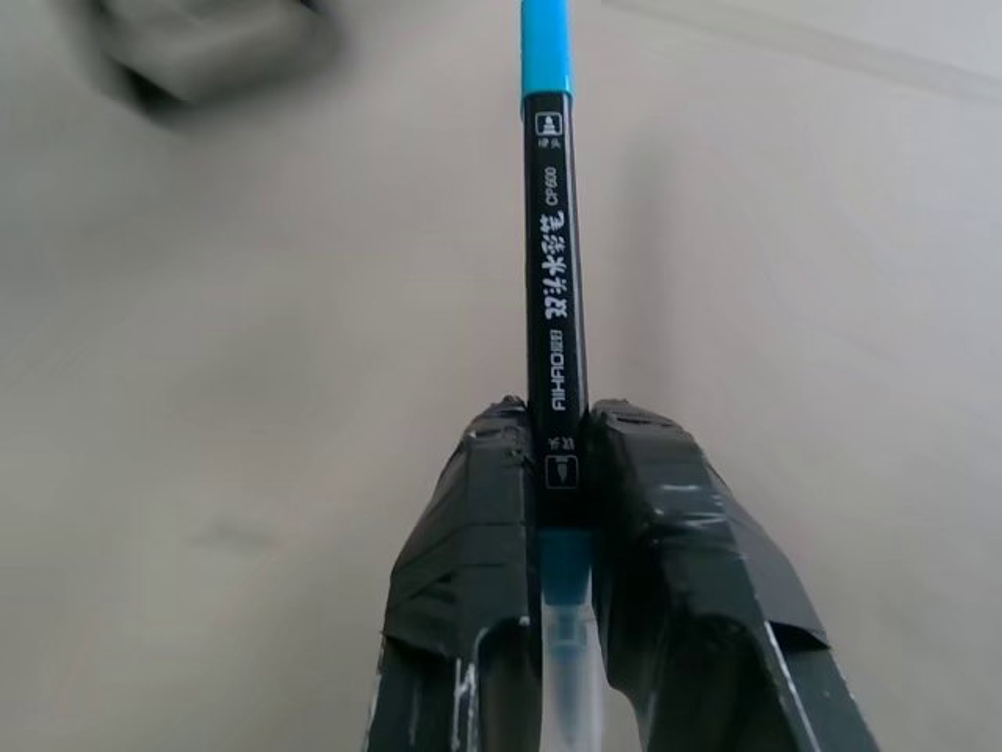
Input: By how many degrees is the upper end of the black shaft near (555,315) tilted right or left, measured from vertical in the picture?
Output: left by 2°
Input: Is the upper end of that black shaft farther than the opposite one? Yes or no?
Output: yes
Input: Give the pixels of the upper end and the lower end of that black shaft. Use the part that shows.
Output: (546,93) and (563,525)
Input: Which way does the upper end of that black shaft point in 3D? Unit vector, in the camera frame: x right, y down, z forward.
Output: [-0.02, -0.98, 0.22]
